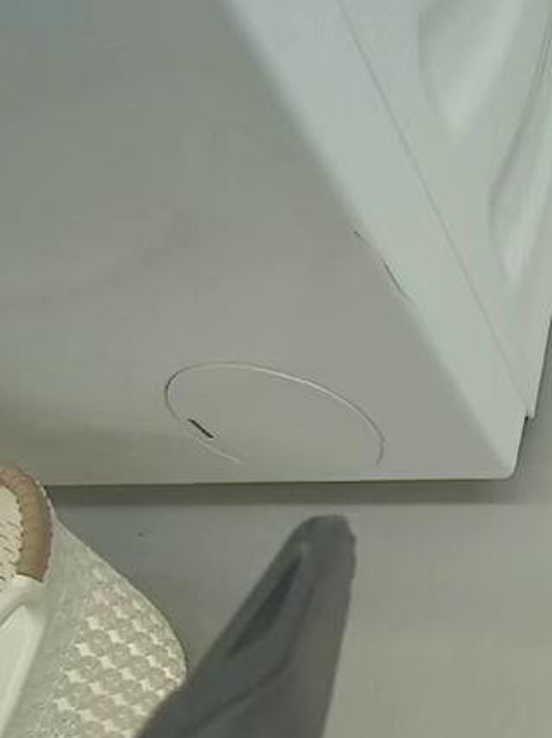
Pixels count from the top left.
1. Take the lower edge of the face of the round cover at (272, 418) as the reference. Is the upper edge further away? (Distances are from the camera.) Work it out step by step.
Normal (right, down, forward): [-0.29, 0.81, -0.51]
Result: nope
